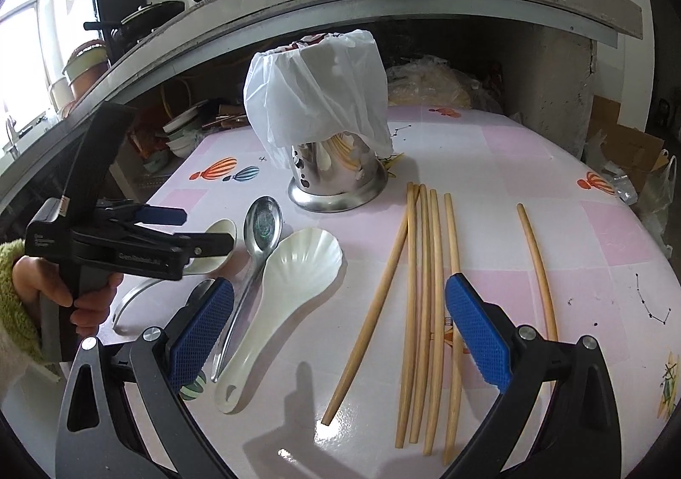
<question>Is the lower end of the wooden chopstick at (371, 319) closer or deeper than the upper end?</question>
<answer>Closer.</answer>
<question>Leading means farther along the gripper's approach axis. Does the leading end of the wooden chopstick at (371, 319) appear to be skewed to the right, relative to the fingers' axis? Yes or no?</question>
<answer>Yes.</answer>
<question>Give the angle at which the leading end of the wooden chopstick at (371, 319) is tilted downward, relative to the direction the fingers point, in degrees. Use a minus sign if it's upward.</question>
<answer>-28</answer>
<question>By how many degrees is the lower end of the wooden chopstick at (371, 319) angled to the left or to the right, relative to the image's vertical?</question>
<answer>22 degrees to the left.</answer>
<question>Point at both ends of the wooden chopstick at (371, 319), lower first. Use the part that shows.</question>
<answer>(324, 424) and (409, 209)</answer>
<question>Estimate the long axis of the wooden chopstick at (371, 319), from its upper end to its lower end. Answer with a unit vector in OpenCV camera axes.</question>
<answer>(-0.38, 0.71, -0.59)</answer>
